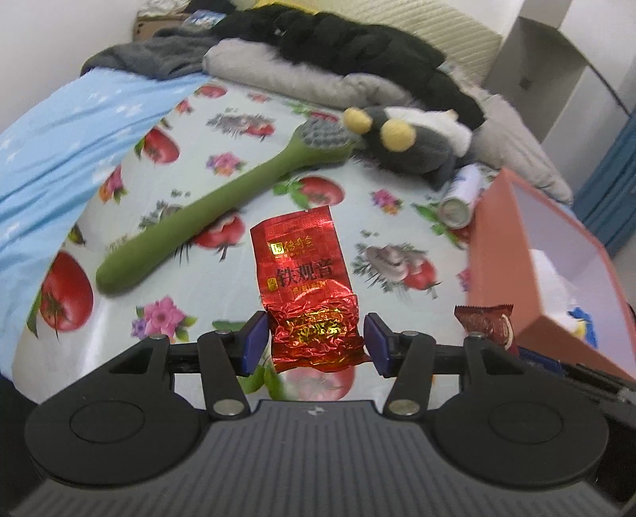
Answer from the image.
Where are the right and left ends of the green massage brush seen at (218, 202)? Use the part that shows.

(348, 126) and (98, 290)

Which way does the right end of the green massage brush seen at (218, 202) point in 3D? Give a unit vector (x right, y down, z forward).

x=0.51, y=-0.57, z=0.65

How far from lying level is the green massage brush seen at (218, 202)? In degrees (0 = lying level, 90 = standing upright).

0 degrees.

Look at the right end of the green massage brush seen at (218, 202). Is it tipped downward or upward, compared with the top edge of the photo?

Up.

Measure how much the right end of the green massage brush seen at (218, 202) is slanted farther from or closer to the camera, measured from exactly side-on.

43 degrees farther.

